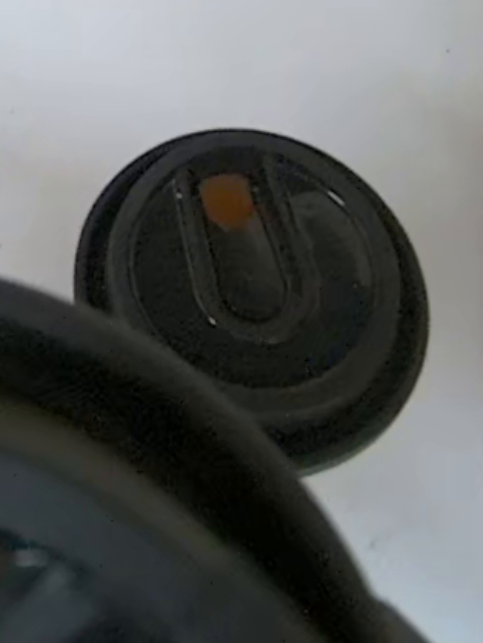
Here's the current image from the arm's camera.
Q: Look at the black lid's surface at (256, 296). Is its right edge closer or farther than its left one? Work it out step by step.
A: Normal (right, down, forward): [0.14, -0.40, -0.91]
Result: Farther.
